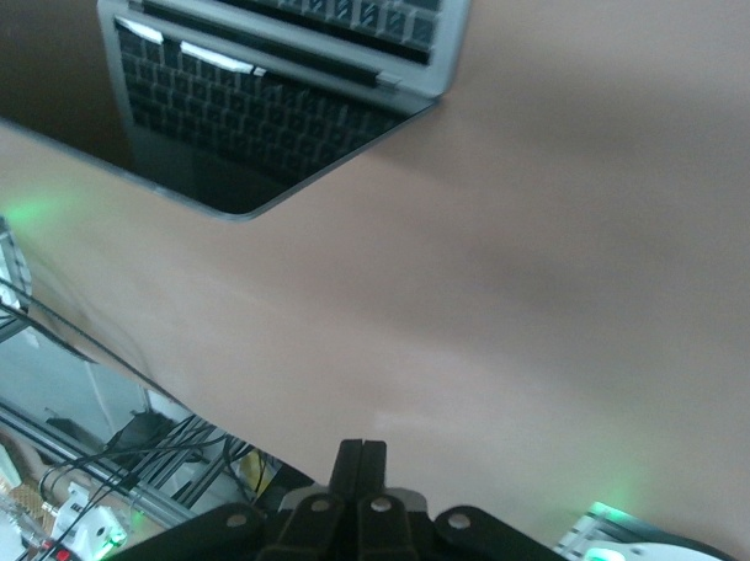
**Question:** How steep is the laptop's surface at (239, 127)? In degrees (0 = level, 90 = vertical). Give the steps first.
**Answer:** Normal (right, down, forward): [0.13, -0.74, -0.66]
Up: [-0.44, 0.51, -0.74]
Result: 87 deg.

